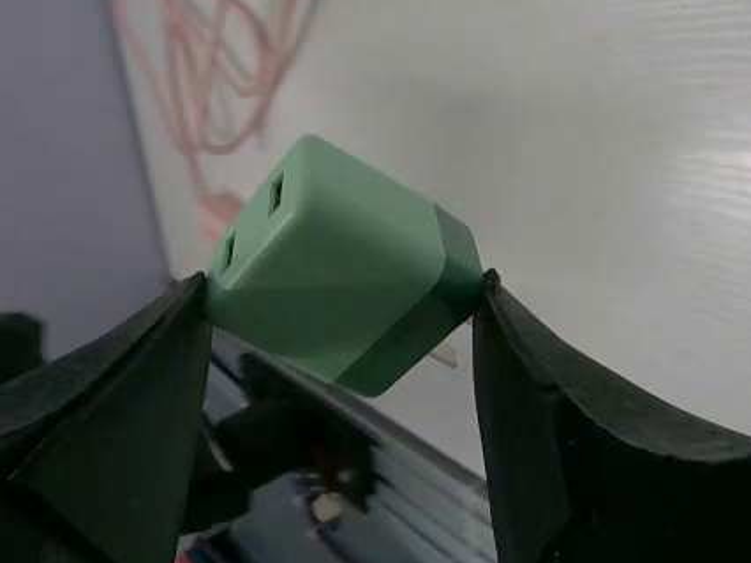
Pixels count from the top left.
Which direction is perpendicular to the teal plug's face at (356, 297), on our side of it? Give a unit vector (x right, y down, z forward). [0.04, 0.69, -0.72]
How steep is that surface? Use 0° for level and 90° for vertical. 55 deg.
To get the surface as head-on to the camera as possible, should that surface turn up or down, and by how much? Turn it 45 deg up.
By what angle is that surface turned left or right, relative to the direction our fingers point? 2 deg right.
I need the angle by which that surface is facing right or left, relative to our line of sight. 2 deg right.
